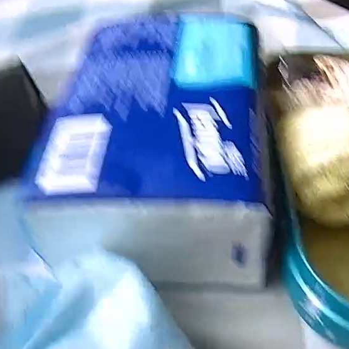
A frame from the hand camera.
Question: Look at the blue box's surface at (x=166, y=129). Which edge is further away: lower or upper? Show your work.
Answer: Normal (right, down, forward): (-0.06, -0.70, -0.71)
Result: the upper edge

